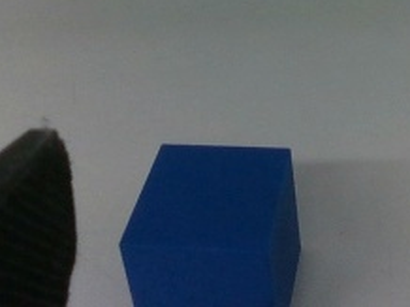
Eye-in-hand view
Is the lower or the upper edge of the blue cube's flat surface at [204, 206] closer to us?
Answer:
lower
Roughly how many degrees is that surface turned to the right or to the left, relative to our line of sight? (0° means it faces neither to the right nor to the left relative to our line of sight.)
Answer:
11° left
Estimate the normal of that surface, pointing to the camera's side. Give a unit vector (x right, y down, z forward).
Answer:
[-0.14, -0.76, -0.64]
